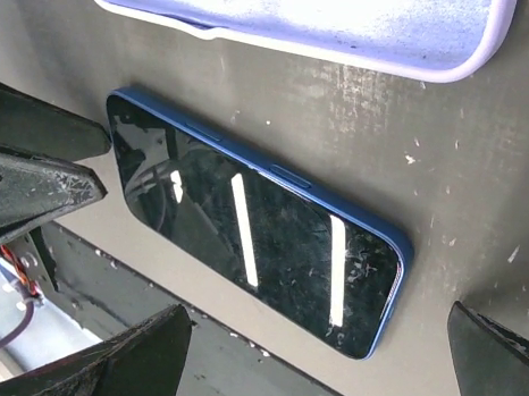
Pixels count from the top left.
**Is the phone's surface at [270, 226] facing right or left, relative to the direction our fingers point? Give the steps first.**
Normal (right, down, forward): [-0.65, 0.42, -0.63]
Fingers: [0.10, -0.68, 0.73]
Result: Left.

